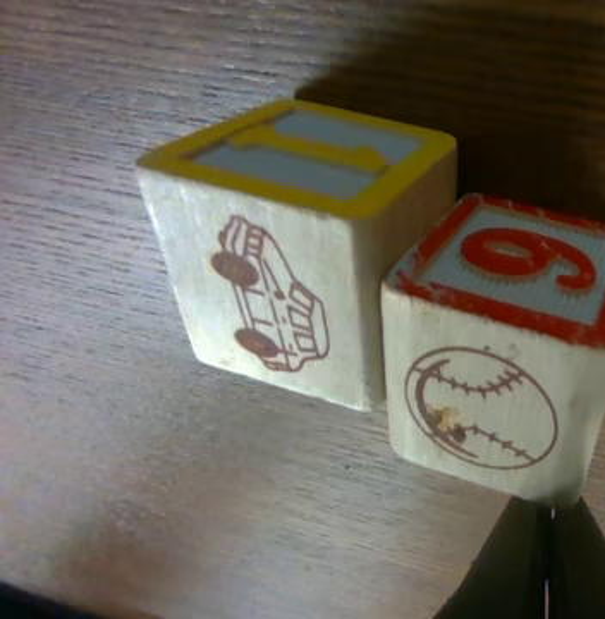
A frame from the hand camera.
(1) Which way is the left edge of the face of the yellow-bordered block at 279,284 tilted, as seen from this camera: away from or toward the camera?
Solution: away from the camera
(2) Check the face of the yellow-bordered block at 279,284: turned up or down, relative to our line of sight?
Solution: down
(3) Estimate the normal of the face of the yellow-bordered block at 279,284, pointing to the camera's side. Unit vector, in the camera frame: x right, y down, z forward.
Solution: (-0.55, 0.50, -0.67)
